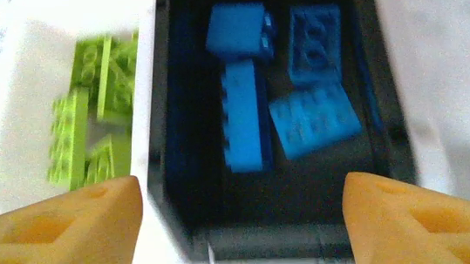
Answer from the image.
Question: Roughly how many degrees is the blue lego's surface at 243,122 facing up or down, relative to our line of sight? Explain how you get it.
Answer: Normal (right, down, forward): [-0.31, -0.16, -0.94]
Result: Up by 11 degrees

